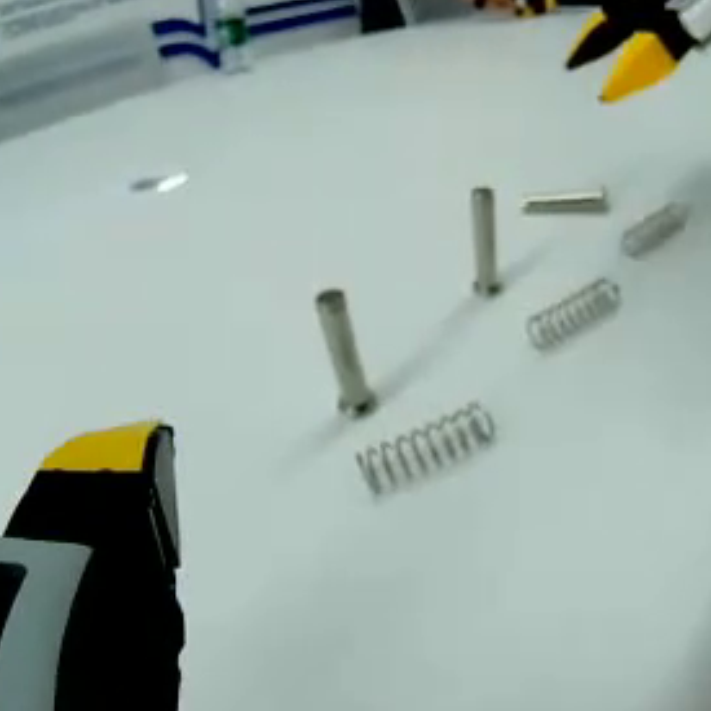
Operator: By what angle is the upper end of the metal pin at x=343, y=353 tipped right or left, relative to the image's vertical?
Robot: 15° left
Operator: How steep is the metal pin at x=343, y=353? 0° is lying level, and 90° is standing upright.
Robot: 88°
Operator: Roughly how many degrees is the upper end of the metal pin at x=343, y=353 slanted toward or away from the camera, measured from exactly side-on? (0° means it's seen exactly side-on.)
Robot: 41° toward the camera
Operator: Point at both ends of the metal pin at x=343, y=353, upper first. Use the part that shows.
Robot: x=327, y=290 and x=361, y=416
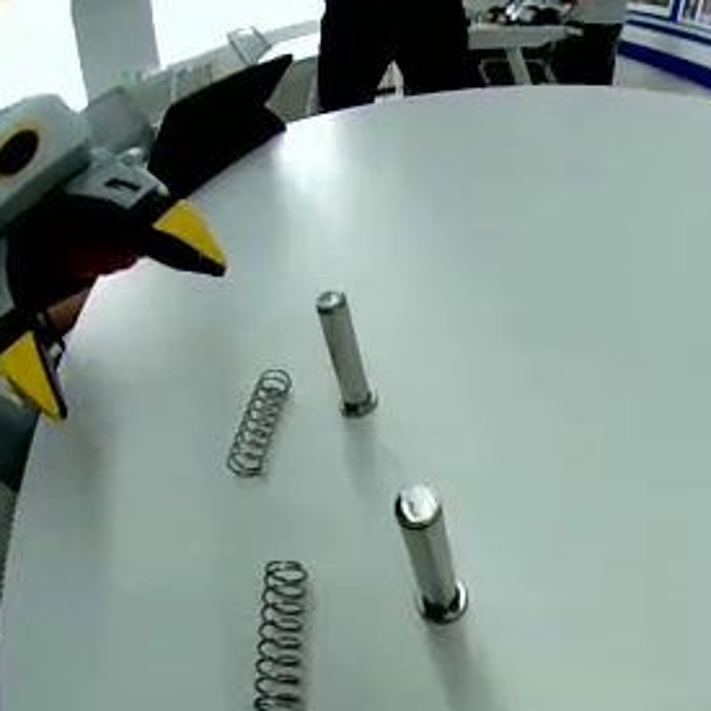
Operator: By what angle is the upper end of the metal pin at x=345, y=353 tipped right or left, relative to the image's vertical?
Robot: 16° left
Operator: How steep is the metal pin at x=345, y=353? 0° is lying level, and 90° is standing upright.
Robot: 89°
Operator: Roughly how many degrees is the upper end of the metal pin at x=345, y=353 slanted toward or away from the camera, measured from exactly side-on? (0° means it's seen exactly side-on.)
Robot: 38° toward the camera
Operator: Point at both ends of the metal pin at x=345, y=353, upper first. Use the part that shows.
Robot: x=328, y=291 and x=363, y=415
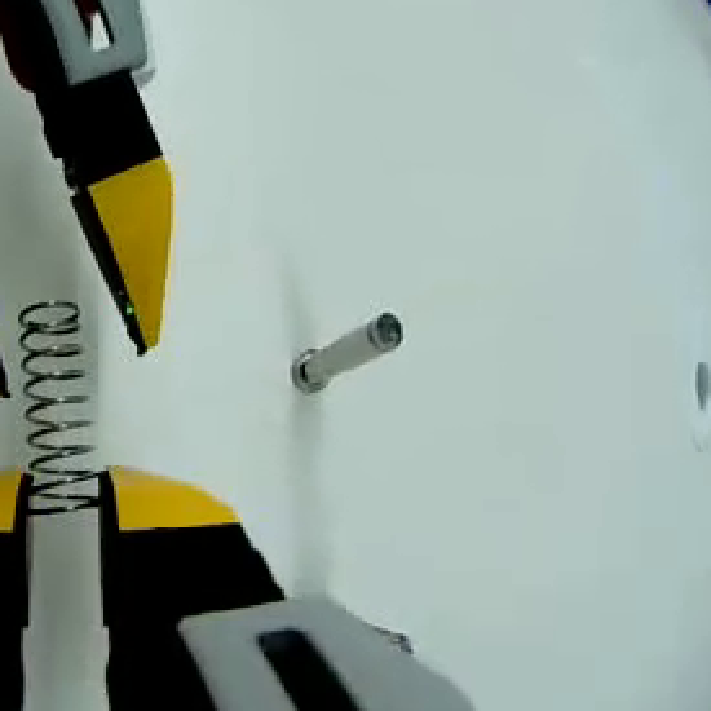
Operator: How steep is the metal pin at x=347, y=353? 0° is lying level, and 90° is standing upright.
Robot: 90°
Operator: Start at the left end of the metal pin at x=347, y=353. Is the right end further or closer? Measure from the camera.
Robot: closer
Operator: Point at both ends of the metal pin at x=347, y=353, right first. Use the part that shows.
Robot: x=401, y=325 and x=291, y=380
